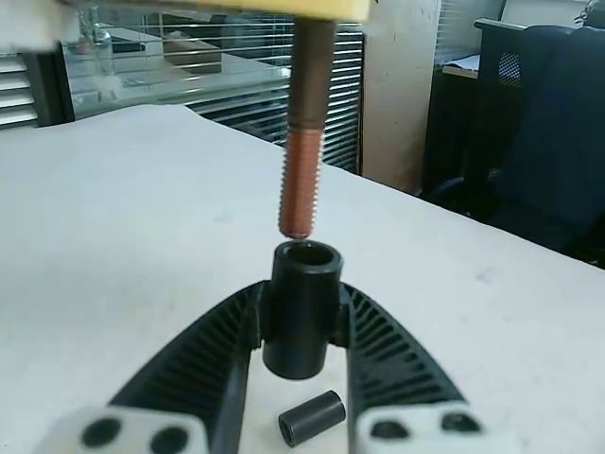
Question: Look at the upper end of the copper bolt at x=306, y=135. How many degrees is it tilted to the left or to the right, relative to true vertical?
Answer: 2 degrees to the right

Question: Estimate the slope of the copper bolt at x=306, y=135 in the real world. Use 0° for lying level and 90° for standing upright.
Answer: 85 degrees

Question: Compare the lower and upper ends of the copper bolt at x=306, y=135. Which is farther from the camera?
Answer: the lower end

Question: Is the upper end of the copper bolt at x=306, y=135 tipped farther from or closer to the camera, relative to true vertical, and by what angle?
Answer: 5 degrees farther from the camera

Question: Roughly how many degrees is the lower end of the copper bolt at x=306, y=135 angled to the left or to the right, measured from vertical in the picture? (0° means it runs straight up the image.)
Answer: 6 degrees to the left

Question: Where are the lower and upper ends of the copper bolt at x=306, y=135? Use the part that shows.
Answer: x=295, y=238 and x=318, y=19

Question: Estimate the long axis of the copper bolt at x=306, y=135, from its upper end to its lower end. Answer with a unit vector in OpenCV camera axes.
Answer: (-0.10, 0.90, 0.42)

